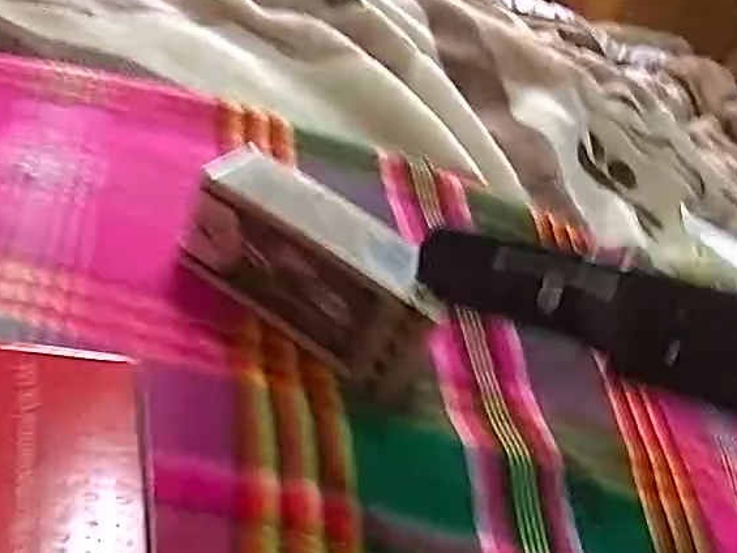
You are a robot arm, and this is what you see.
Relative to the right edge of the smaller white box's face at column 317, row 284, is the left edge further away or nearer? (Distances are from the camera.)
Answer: Further away
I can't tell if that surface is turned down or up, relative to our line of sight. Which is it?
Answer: Down
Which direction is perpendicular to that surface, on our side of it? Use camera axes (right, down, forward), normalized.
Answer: x=-0.28, y=0.36, z=-0.89
